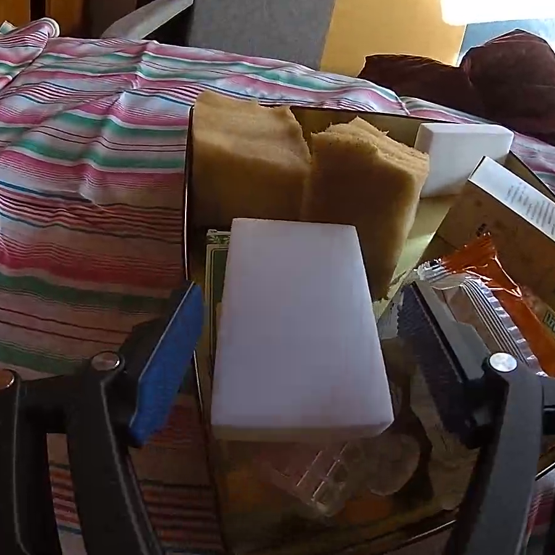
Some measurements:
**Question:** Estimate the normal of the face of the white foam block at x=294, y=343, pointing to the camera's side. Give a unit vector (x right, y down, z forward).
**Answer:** (0.05, -0.70, -0.71)

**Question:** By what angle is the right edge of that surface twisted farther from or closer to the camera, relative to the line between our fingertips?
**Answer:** 4° farther

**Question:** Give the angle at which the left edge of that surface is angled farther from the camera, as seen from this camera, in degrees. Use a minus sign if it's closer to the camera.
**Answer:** -5

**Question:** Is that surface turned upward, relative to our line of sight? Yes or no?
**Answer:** Yes

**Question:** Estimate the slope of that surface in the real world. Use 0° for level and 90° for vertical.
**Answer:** 10°

